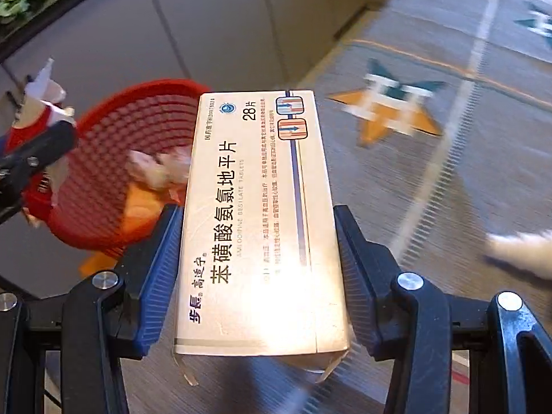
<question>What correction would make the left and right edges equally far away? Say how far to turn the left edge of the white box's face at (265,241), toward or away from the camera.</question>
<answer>turn it toward the camera by 1 degree</answer>
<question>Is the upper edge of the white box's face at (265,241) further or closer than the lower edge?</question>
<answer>further</answer>
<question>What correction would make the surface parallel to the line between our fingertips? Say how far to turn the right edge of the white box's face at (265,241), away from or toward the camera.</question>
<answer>turn it away from the camera by 3 degrees</answer>
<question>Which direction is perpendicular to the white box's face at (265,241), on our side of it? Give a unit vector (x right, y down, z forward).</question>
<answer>[0.01, -0.52, -0.86]</answer>
